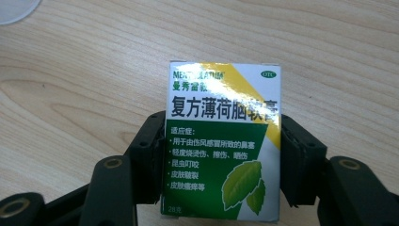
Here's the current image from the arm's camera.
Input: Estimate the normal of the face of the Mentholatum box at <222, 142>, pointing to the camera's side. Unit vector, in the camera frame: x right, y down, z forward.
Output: [-0.03, -0.09, -1.00]
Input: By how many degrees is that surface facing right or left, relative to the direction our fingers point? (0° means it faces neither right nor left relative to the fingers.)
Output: 2 degrees left
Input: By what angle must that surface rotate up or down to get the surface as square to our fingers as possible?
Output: Turn it 23 degrees down
